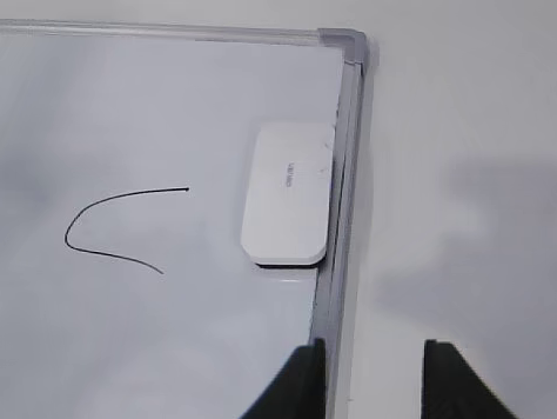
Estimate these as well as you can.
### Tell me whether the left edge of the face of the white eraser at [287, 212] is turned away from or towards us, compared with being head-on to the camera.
Away.

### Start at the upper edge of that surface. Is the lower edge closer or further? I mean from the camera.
Closer.

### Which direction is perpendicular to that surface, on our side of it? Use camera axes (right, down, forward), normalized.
x=-0.15, y=-0.55, z=-0.82

